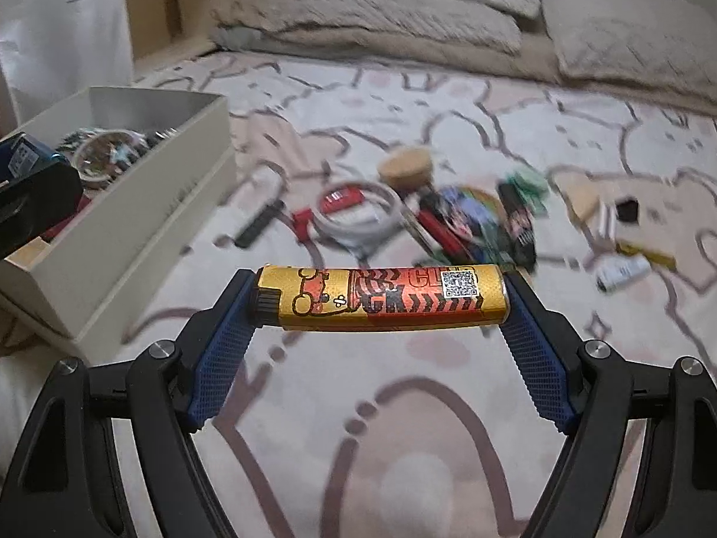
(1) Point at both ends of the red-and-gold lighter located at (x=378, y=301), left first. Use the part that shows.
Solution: (x=248, y=298) and (x=509, y=293)
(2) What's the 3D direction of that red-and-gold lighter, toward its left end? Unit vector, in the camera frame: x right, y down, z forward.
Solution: (-1.00, 0.01, 0.05)
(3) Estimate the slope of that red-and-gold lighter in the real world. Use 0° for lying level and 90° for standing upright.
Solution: 0 degrees
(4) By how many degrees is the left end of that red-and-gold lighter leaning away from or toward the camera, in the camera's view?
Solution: 0 degrees
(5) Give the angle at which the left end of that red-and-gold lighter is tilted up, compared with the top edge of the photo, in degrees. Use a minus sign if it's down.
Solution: -1
